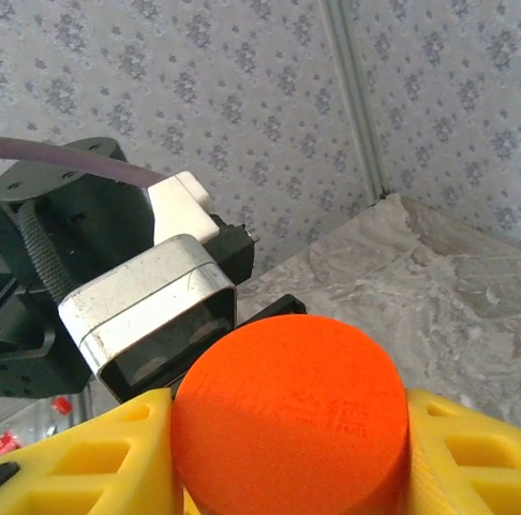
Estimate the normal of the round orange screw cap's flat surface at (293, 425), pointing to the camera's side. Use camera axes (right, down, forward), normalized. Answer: (-0.10, -0.73, -0.68)
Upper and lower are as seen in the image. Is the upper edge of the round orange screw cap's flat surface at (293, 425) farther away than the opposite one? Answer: yes
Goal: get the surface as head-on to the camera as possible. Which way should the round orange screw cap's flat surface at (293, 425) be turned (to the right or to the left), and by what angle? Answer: turn it 3° to the right
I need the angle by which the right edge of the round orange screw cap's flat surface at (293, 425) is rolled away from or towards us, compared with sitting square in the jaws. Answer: 3° towards us
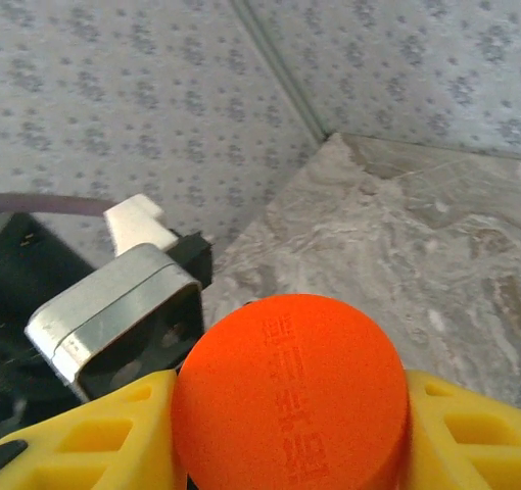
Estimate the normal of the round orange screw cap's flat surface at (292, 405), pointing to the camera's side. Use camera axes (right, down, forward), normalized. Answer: (-0.13, -0.63, -0.76)
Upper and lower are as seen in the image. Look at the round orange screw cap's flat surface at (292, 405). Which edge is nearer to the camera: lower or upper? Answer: the lower edge
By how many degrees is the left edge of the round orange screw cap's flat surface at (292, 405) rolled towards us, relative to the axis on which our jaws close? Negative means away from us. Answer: -4
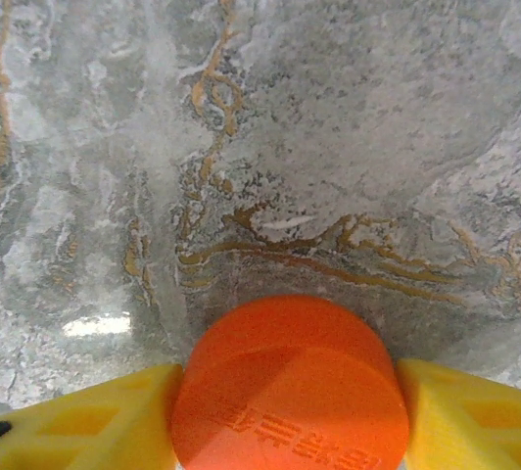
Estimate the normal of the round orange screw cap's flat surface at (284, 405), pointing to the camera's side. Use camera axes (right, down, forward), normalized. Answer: (-0.05, 0.35, -0.94)
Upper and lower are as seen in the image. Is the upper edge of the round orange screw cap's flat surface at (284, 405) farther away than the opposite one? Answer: no
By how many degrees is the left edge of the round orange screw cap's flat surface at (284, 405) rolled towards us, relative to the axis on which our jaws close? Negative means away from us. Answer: 1
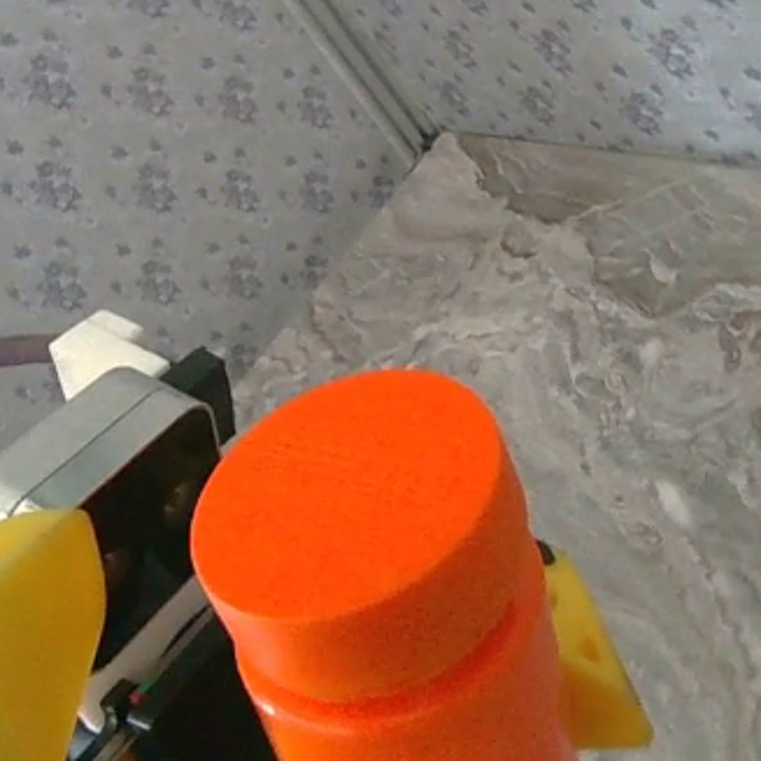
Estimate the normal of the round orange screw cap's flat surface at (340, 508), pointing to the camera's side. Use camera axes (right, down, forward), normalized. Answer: (-0.28, -0.75, -0.60)
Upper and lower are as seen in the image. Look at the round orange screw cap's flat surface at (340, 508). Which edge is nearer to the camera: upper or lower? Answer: the lower edge
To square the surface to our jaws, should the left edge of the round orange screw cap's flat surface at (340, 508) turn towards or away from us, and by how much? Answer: turn it 13° towards us
